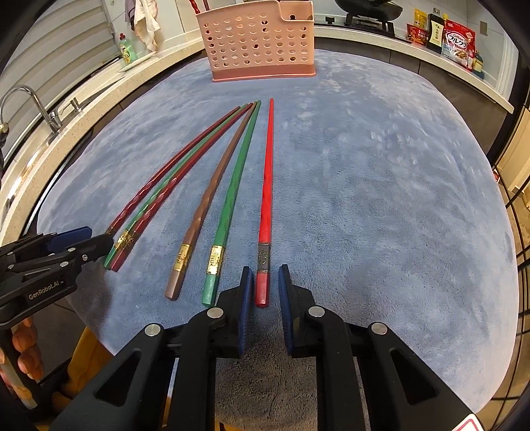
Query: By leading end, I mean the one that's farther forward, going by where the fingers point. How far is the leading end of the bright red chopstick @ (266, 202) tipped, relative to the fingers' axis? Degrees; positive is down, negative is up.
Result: -45
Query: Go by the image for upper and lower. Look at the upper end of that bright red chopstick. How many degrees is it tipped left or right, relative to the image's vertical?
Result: 3 degrees right
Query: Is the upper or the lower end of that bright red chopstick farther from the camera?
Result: the upper end
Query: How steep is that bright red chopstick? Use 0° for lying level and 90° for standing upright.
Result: 1 degree
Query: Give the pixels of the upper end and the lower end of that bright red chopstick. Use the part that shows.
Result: (272, 98) and (261, 307)
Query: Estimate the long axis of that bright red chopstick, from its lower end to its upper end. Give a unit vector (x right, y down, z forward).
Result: (0.05, -0.84, 0.54)
